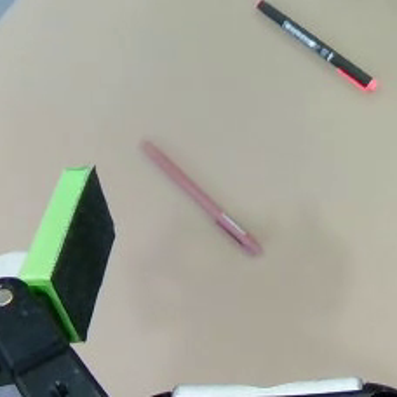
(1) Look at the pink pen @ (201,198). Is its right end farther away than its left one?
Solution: No.
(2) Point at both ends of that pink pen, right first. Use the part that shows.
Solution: (260,253) and (143,142)
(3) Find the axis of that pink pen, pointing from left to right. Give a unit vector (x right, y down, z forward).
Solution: x=0.71, y=0.68, z=-0.18
